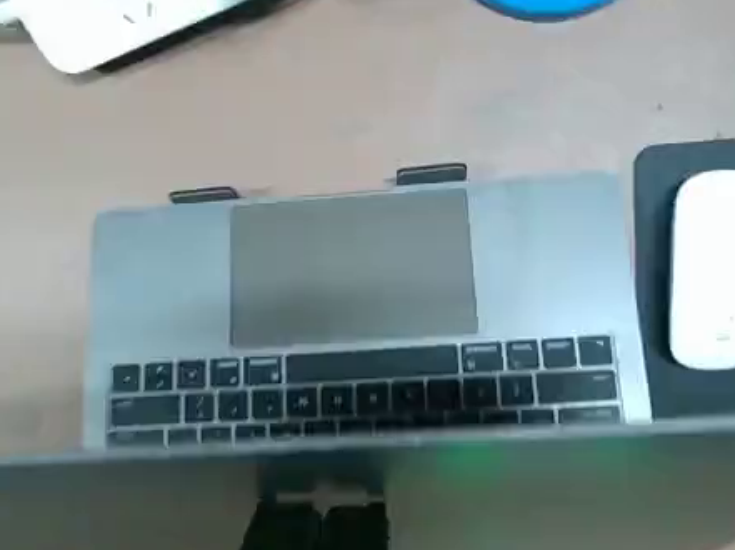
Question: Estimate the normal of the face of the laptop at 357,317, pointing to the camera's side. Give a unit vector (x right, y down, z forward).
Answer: [-0.10, -0.24, -0.97]

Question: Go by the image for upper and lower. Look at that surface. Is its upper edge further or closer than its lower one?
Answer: Further

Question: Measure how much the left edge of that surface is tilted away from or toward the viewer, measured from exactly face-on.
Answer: Away from the viewer by 7°

